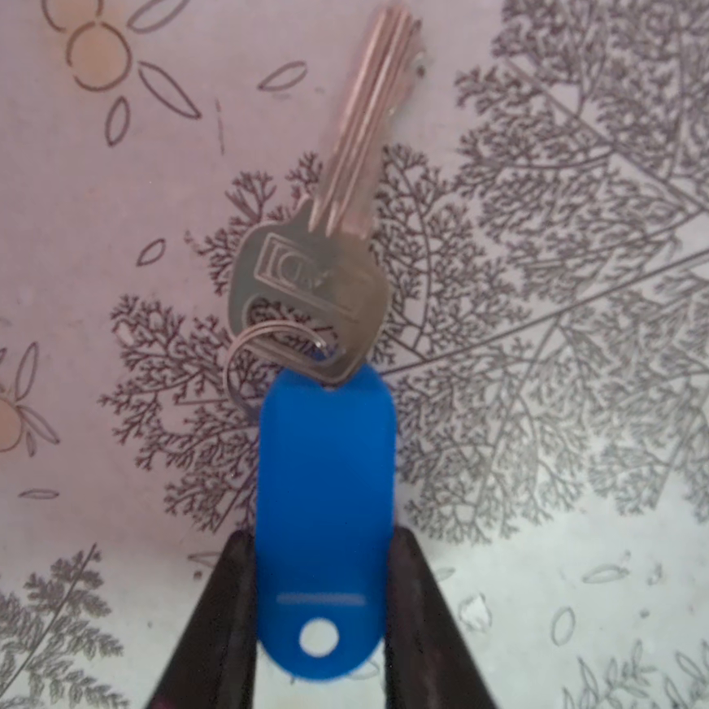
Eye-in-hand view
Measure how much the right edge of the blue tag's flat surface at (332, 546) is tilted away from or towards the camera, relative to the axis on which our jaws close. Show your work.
Normal (right, down, forward): x=0.04, y=0.26, z=-0.97
Line between the fingertips: x=1.00, y=-0.01, z=0.07
Result: 2° towards.
